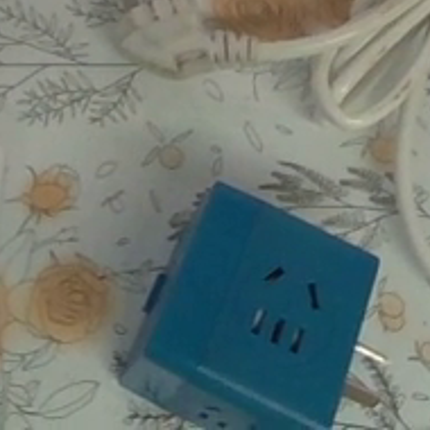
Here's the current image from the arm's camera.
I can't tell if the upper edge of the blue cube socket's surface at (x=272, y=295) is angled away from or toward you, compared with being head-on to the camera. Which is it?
away
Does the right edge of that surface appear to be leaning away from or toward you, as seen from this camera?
away
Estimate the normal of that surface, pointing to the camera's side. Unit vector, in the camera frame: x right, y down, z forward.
x=0.21, y=-0.29, z=-0.93
